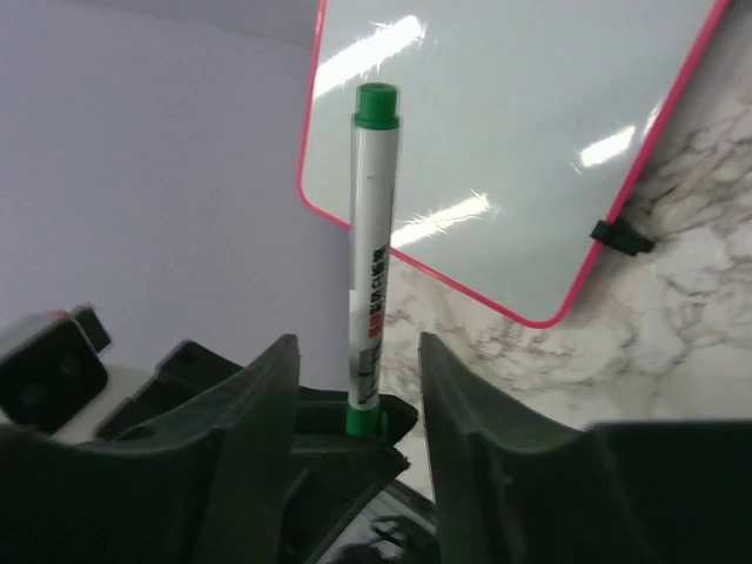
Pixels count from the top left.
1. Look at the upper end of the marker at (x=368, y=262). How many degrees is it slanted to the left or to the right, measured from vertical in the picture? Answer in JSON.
{"direction": "right", "degrees": 2}
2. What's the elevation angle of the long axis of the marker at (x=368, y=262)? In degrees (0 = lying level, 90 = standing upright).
11 deg
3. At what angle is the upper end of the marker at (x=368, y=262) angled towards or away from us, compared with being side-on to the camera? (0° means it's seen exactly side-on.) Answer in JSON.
{"direction": "towards", "degrees": 39}
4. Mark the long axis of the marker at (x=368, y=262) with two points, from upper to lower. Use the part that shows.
(x=375, y=83) and (x=362, y=436)
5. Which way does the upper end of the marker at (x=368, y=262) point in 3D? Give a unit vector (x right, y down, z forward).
x=0.04, y=-0.81, z=-0.58
